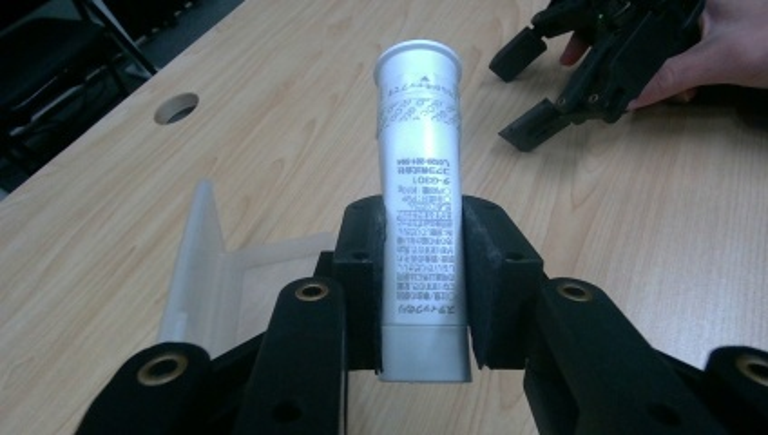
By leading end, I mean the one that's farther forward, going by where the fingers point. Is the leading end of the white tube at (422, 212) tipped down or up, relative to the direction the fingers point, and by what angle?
Up by 55°
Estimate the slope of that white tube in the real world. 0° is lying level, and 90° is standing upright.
18°
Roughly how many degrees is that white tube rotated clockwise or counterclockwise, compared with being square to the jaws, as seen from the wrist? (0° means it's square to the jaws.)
Clockwise by 3°
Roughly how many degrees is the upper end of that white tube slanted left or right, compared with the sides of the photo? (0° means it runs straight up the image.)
Right by 1°
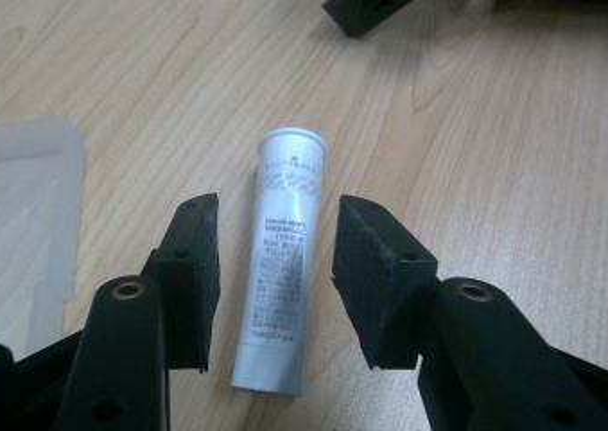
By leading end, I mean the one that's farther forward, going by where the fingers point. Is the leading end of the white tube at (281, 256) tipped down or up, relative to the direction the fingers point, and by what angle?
Up by 47°
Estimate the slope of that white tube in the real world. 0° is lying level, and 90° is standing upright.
4°
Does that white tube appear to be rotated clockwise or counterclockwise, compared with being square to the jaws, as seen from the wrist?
Clockwise
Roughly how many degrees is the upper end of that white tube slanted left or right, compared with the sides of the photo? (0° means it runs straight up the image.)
Right by 4°
